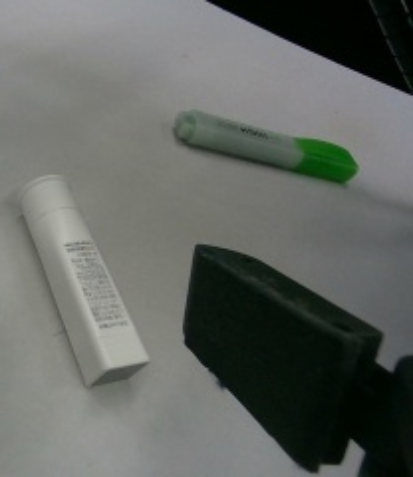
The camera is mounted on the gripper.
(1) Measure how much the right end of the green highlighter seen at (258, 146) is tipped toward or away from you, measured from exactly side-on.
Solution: 33° away.
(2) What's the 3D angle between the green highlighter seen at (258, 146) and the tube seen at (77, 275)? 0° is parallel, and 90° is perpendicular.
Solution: 66°.
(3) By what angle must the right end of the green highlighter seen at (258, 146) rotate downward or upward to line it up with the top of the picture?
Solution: Turn it 13° up.
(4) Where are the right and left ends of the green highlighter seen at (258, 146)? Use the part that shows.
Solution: (358, 170) and (174, 126)
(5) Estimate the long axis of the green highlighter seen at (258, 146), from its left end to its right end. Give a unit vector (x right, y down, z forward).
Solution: x=0.84, y=0.21, z=0.50
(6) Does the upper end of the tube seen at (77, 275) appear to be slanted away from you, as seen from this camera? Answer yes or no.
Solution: Yes.
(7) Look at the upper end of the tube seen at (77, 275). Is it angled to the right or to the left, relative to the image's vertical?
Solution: Left.
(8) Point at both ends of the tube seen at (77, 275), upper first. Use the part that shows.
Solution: (33, 180) and (124, 377)
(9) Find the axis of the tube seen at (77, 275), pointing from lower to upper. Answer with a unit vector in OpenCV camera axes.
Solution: x=-0.49, y=-0.79, z=0.36
